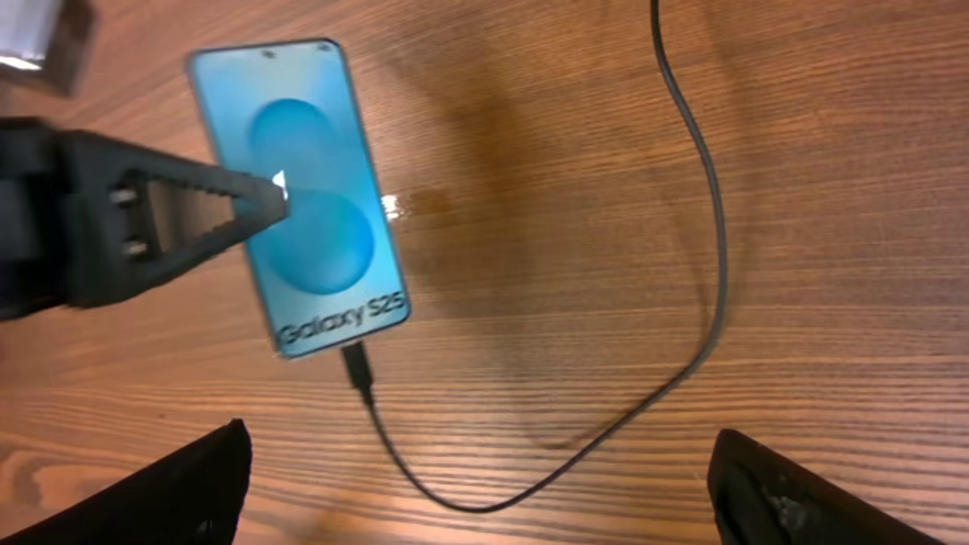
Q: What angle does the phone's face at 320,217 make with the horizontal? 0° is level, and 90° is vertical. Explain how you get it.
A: Normal (right, down, forward): (0.25, 0.05, -0.97)
Up: (-0.35, 0.15, -0.92)
Result: 36 degrees
